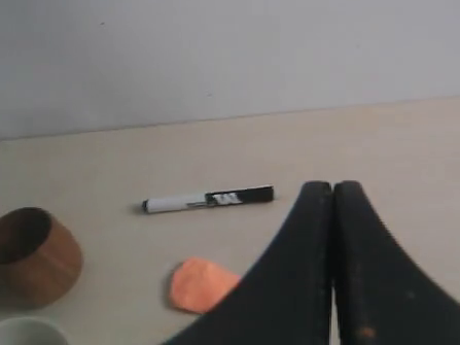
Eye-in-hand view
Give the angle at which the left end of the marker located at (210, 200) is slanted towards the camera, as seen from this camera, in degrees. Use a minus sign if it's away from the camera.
-14
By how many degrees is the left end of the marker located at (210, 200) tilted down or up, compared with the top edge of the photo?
down by 6°
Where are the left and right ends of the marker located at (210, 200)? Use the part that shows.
(142, 206) and (273, 193)
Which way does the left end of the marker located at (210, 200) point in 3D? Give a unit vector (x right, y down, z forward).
x=-0.98, y=0.08, z=0.21
